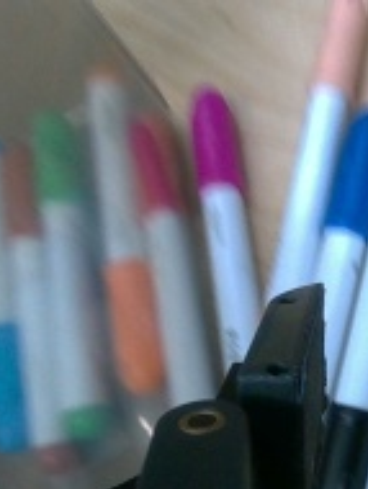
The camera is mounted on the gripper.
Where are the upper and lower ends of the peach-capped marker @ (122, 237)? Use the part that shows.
(101, 68) and (142, 393)

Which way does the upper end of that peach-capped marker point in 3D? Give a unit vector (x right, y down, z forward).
x=-0.13, y=-0.89, z=0.44

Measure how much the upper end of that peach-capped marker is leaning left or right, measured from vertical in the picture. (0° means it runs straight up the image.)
7 degrees left

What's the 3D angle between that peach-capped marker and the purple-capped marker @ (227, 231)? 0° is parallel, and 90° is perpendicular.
3 degrees

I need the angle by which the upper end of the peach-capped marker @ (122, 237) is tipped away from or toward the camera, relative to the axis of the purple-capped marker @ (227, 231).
2 degrees away

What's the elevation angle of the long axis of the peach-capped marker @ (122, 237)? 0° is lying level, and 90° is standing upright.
0 degrees

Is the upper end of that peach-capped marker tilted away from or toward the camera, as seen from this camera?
away

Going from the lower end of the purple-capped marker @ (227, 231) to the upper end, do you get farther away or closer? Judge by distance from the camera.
farther away

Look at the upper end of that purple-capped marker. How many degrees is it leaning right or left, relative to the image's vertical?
7 degrees left

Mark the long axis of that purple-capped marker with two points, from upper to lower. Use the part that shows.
(209, 86) and (245, 366)

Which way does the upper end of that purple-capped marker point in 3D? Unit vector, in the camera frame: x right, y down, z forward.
x=-0.08, y=-0.90, z=0.42

